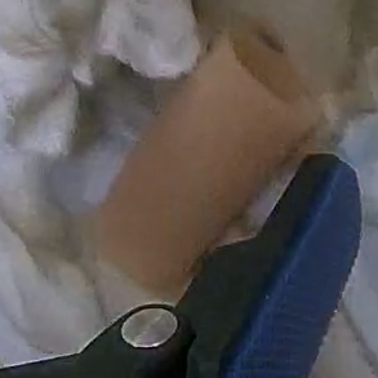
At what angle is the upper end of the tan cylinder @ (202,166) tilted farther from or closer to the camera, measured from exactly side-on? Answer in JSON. {"direction": "closer", "degrees": 33}
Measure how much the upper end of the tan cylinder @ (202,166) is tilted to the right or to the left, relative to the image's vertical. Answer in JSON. {"direction": "right", "degrees": 38}
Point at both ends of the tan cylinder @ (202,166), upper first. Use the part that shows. (290,58) and (118,276)
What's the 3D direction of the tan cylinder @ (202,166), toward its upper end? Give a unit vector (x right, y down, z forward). x=0.52, y=-0.64, z=-0.56
